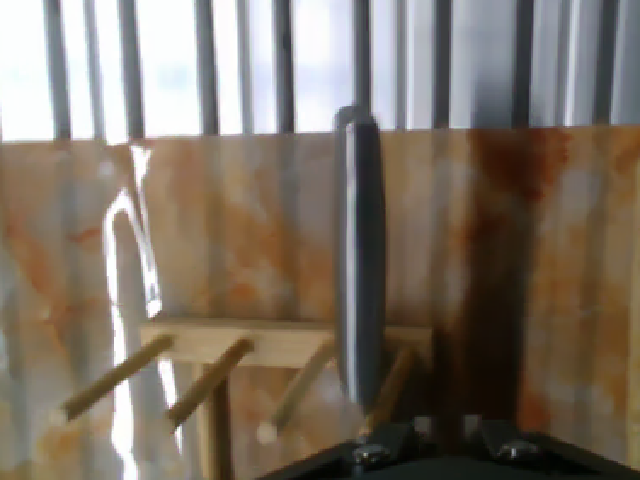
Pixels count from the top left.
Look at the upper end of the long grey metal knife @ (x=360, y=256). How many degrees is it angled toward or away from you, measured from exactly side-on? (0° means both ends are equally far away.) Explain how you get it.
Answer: Ends: upper (x=358, y=106); lower (x=361, y=409)
Axis, lower to upper (right, down, forward): (-0.02, -0.97, -0.22)
Result: Toward by 15°
